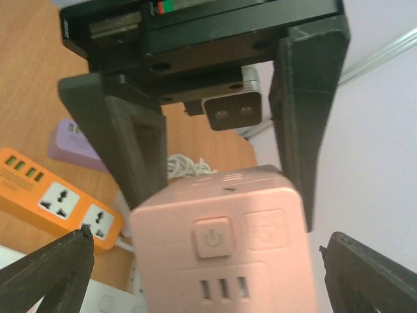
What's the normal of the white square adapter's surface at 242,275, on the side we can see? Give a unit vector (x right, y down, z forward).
[-0.15, 0.05, -0.99]
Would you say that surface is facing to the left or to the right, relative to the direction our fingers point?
Left
